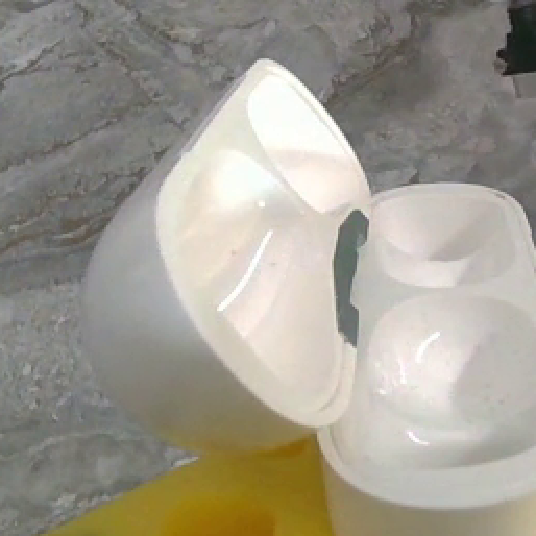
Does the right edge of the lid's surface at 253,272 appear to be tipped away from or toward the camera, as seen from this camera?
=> Away
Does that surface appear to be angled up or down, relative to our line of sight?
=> Up
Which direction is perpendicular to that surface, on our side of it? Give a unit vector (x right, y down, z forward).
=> [0.64, -0.50, -0.59]
